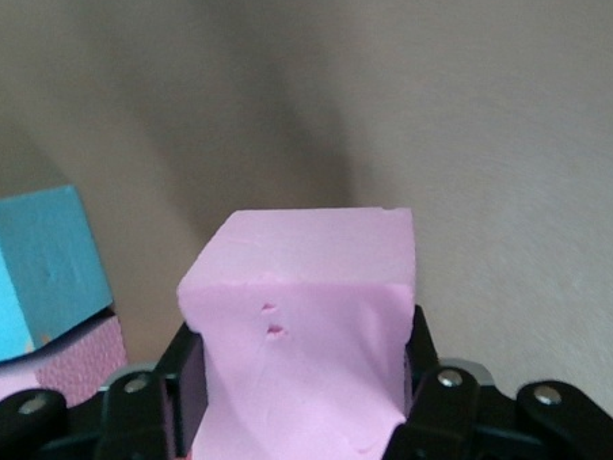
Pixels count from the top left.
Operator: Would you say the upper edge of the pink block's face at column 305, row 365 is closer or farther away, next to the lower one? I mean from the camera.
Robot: closer
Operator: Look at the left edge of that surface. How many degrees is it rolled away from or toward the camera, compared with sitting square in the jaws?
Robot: 5 deg away
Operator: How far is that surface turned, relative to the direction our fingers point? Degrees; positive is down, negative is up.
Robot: 5
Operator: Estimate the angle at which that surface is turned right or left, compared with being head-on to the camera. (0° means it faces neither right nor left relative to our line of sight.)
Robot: 9 deg left
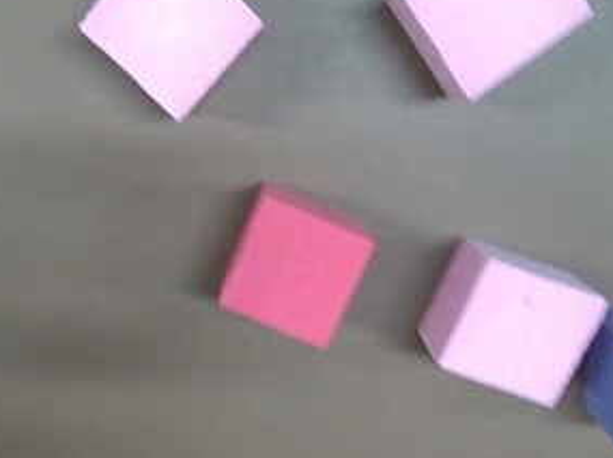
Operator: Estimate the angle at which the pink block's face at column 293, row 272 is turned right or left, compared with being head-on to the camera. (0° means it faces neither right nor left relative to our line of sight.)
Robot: 0 deg
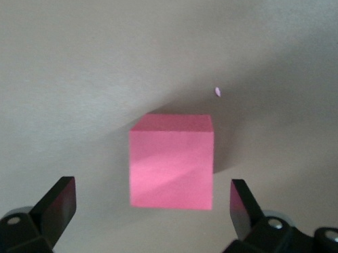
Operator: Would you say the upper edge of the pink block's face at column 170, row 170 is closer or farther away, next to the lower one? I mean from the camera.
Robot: closer
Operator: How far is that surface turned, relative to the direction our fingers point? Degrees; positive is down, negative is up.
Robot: 0
